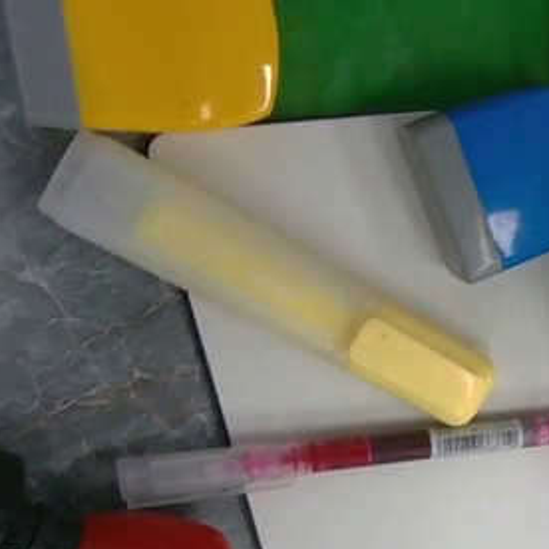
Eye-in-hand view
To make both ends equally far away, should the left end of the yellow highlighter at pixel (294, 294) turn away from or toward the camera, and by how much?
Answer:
Turn it away from the camera by 10 deg.
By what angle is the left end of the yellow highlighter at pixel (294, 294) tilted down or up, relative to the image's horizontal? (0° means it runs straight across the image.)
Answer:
Up by 28 deg.
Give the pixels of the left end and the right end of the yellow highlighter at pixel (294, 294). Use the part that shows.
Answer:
(59, 166) and (485, 397)
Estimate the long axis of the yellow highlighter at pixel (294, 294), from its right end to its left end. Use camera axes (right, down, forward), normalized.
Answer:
x=-0.87, y=-0.48, z=-0.14
